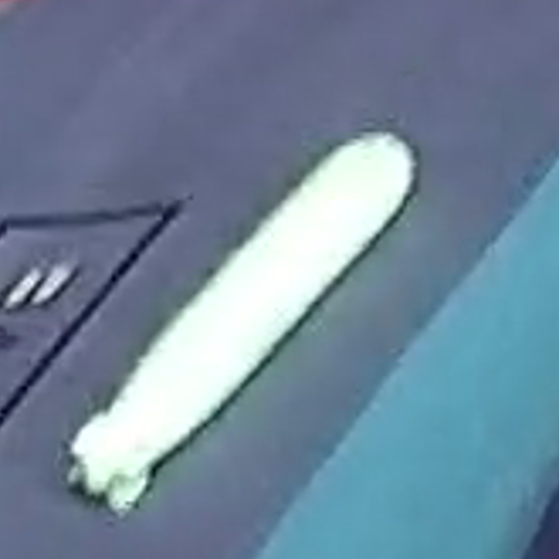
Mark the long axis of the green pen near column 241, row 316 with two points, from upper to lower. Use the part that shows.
column 404, row 143 and column 85, row 495

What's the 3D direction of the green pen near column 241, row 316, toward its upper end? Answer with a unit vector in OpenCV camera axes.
(0.57, -0.65, 0.50)

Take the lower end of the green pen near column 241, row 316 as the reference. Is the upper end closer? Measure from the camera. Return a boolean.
False

